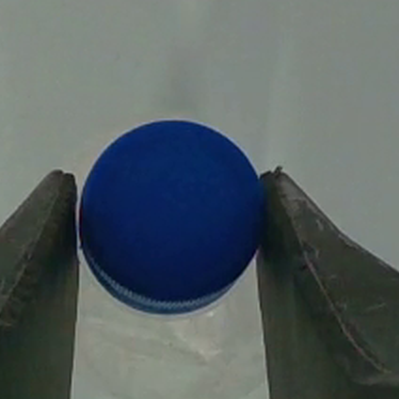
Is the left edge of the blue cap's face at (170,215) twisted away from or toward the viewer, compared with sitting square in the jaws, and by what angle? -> 2 deg toward
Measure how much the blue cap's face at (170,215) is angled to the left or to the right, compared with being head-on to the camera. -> 1 deg right
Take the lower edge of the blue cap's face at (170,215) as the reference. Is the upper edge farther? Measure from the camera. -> Yep
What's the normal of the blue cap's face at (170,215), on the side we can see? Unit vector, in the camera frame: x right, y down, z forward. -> (0.05, -0.29, -0.96)
